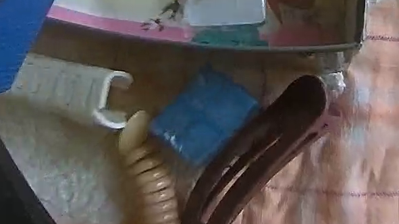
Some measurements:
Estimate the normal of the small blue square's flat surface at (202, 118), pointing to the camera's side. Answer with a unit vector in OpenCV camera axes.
x=-0.12, y=0.05, z=-0.99

